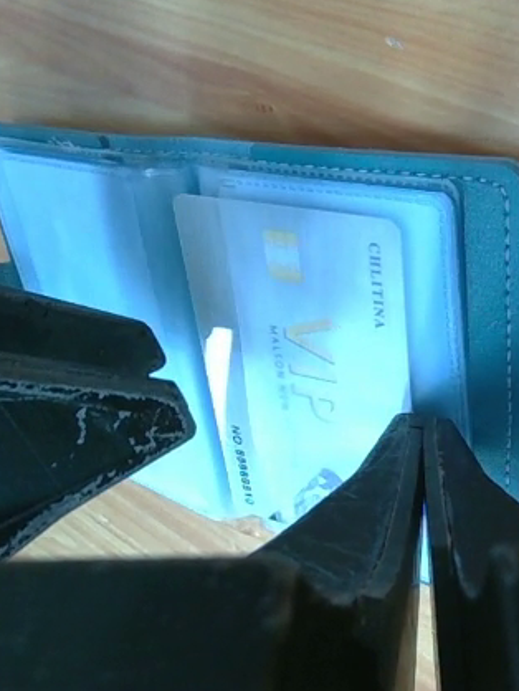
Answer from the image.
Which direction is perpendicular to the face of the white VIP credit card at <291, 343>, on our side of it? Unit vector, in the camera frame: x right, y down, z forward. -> [-0.65, 0.40, -0.65]
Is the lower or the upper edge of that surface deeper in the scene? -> The lower edge.
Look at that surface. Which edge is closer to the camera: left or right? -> The right edge.
